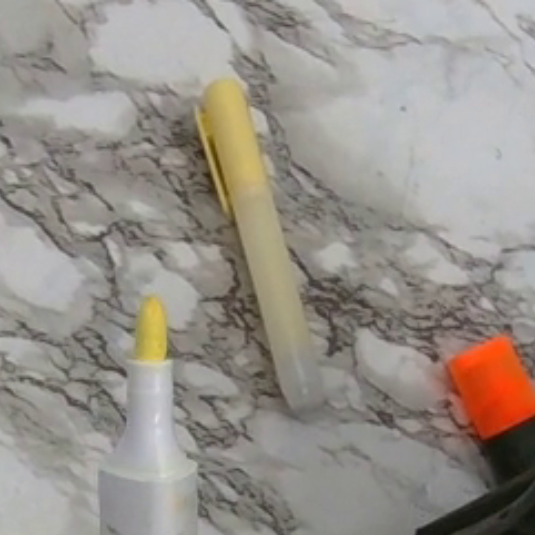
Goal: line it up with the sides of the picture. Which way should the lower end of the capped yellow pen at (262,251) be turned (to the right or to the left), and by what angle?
Turn it 16 degrees left.
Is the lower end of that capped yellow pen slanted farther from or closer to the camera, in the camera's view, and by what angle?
19 degrees closer.
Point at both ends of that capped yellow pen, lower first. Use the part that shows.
(307,407) and (213,81)
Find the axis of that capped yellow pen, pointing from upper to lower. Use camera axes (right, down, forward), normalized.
(0.28, 0.91, -0.31)
